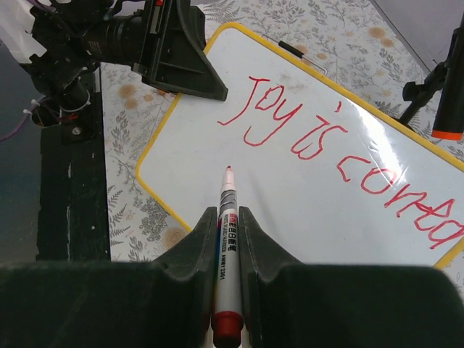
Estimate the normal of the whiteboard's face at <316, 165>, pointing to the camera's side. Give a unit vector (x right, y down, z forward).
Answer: (-0.37, -0.03, -0.93)
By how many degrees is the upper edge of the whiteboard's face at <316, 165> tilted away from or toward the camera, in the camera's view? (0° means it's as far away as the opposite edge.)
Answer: 3° away from the camera
